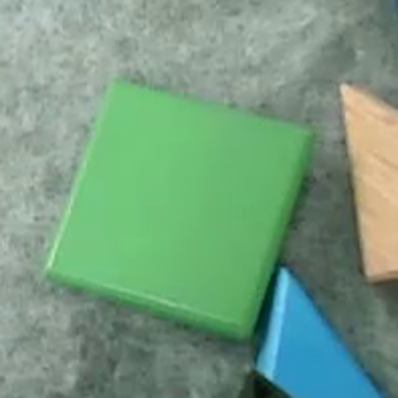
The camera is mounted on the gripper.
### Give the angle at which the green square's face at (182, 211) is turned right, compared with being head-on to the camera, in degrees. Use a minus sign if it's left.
1

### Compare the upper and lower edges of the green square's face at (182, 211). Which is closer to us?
lower

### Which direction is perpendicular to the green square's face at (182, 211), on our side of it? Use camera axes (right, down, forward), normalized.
[0.04, -0.27, -0.96]

